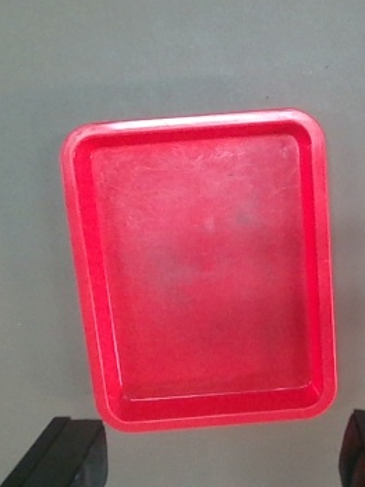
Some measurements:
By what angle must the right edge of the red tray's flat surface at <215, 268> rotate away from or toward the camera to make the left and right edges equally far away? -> turn it 4° away from the camera
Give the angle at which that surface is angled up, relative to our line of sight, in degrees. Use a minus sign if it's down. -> -13
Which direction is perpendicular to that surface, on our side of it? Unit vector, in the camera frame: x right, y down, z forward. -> x=-0.12, y=0.18, z=-0.98
